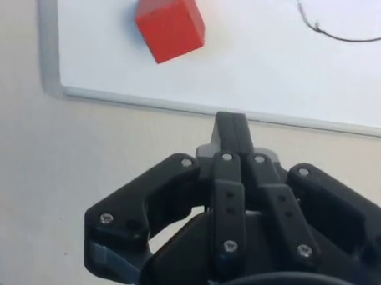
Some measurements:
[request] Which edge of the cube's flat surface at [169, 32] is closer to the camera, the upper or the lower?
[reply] the upper edge
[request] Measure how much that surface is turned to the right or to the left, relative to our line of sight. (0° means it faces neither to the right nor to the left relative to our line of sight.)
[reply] to the left by 5°
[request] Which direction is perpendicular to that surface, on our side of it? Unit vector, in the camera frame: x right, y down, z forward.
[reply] (-0.04, 0.59, -0.81)
